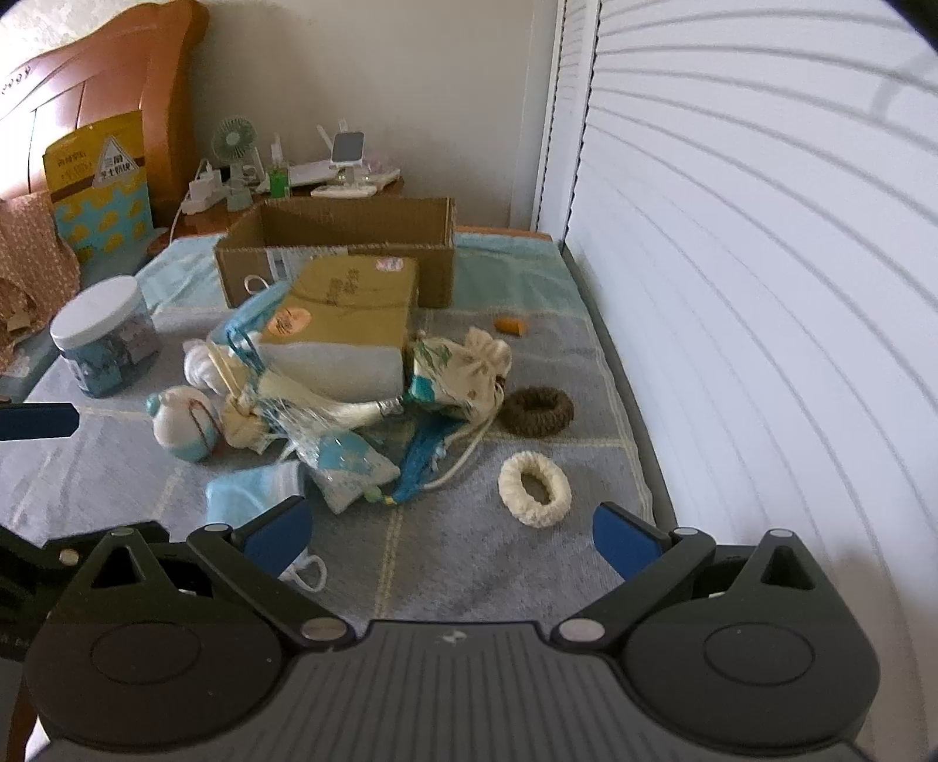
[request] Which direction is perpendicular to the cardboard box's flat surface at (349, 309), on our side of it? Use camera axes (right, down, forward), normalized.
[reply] [0.08, -0.75, -0.66]
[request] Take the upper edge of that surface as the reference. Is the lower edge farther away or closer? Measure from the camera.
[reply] Closer
